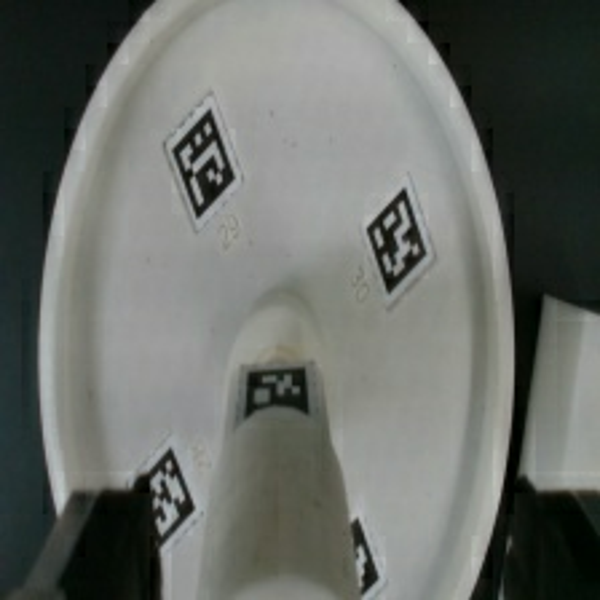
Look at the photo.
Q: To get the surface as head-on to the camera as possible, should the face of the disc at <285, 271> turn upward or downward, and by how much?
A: Turn it 5 deg up
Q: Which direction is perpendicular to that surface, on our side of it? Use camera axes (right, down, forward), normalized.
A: [0.02, 0.13, -0.99]
